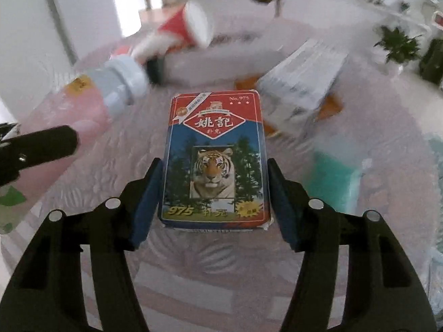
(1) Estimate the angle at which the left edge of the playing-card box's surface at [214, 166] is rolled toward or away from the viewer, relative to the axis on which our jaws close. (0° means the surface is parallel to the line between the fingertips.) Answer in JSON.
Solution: {"direction": "away", "degrees": 7}
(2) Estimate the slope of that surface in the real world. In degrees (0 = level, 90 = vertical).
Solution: 7°
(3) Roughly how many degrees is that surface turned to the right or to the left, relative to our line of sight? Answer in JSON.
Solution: {"direction": "left", "degrees": 7}
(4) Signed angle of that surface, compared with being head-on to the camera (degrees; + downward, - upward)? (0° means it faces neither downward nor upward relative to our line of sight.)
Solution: -21
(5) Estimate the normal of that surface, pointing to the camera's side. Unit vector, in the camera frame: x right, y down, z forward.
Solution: x=-0.09, y=-0.36, z=-0.93
